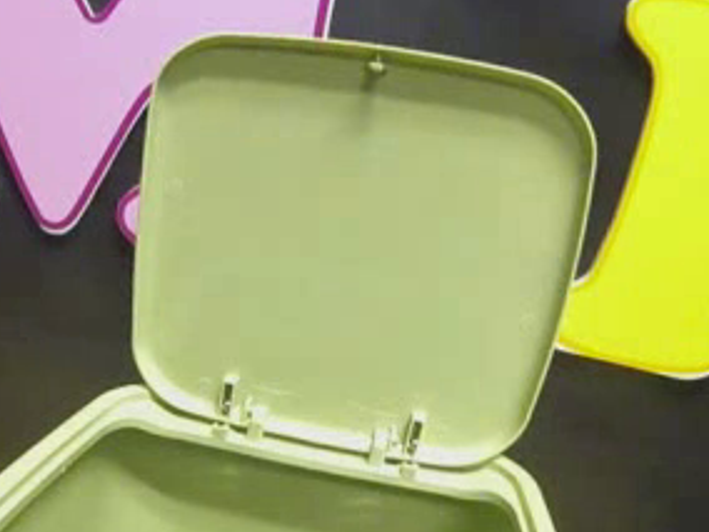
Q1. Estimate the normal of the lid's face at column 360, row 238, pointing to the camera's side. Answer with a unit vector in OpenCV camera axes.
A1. x=-0.13, y=0.17, z=-0.98

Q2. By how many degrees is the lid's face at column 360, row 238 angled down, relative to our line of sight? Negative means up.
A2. 8

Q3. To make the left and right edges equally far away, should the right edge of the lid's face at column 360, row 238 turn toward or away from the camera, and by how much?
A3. turn it away from the camera by 7°

